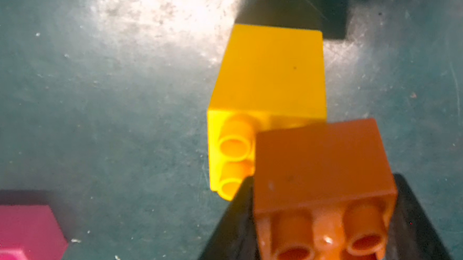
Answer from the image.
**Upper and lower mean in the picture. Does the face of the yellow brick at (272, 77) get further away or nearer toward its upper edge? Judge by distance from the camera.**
further away

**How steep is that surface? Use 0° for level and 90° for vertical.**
87°

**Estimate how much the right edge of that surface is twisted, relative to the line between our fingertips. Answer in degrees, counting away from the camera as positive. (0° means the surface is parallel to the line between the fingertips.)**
6

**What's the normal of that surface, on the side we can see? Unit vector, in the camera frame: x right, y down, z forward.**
(-0.03, -0.64, -0.77)

